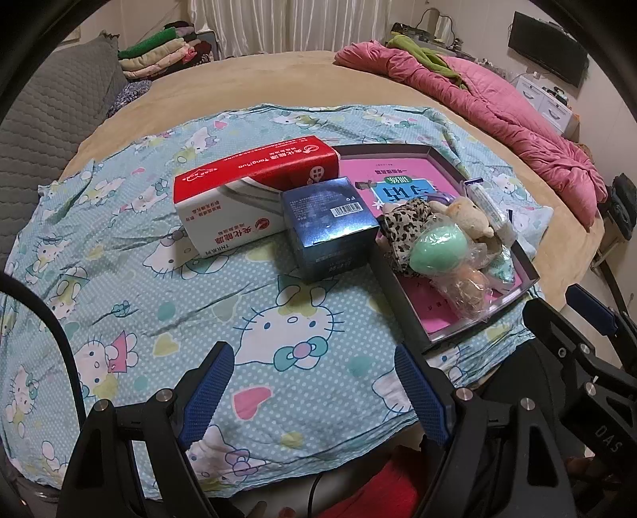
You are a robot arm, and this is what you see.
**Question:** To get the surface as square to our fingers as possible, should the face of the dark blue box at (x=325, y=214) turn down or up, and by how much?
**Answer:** turn it 42° down

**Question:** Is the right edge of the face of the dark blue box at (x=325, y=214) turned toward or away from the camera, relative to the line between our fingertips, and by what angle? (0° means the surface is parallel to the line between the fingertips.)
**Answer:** 0°

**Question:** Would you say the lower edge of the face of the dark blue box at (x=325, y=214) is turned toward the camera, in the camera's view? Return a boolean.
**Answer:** true

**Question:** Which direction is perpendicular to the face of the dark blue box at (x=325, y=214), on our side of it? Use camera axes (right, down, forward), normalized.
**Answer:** (0.03, -0.52, -0.86)

